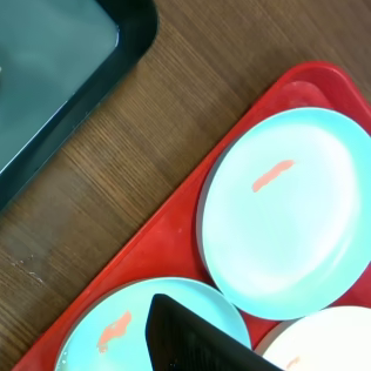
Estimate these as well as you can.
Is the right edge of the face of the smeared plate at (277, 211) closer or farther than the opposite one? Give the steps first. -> Normal (right, down, forward): [0.58, 0.14, -0.80]
Result: Farther.
